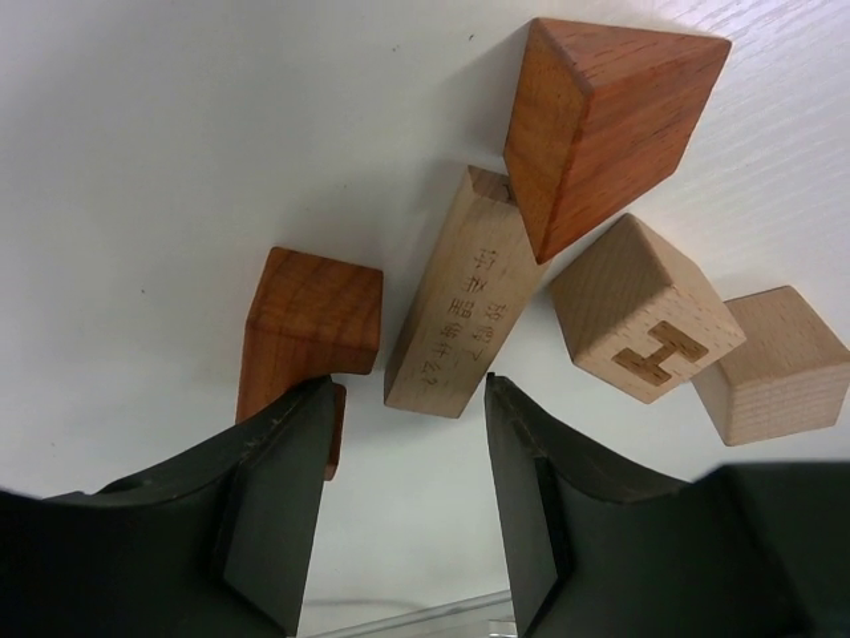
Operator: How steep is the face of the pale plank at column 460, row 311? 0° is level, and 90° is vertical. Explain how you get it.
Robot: Normal (right, down, forward): x=0.01, y=0.67, z=-0.74
Up: x=0.03, y=0.68, z=-0.74
Result: 1 deg
